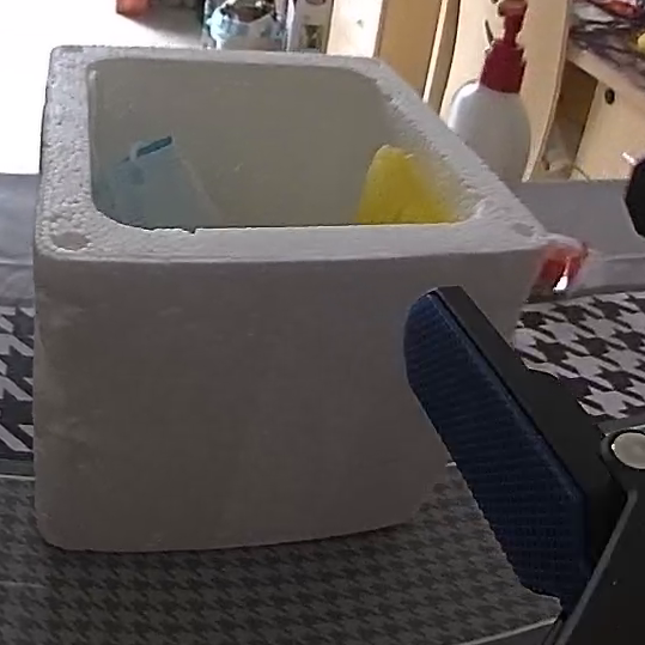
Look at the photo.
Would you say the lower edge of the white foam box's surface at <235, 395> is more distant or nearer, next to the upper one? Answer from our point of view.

more distant

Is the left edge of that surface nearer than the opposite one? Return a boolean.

true

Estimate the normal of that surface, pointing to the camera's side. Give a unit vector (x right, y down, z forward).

x=0.30, y=0.66, z=-0.69

